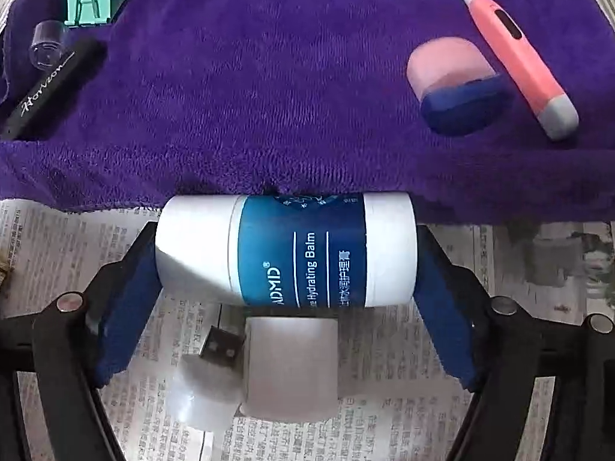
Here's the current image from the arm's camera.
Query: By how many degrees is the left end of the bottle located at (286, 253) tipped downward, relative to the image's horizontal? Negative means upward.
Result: 1
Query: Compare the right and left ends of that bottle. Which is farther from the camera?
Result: The left end.
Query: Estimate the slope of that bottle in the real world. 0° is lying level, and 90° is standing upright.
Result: 1 deg.
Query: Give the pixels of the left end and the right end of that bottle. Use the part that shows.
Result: (155, 250) and (417, 247)
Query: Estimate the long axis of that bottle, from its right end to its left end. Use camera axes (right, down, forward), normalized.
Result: (-1.00, 0.03, 0.09)
